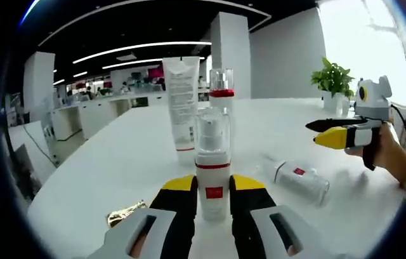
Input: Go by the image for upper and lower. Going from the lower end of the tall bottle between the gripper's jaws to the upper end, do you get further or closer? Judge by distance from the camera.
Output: Closer.
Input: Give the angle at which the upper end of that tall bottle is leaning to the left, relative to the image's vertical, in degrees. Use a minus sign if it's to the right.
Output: 0
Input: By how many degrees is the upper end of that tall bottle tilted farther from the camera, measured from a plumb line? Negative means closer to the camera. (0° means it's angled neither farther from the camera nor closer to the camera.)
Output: 0
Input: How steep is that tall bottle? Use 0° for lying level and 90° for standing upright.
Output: 89 degrees.
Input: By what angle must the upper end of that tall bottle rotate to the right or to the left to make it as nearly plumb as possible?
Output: Turn it 1 degree left.
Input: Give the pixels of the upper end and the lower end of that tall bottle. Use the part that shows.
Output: <211, 107> and <212, 220>
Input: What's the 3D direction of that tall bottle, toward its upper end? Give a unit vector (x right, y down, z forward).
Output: [-0.03, -0.94, -0.34]
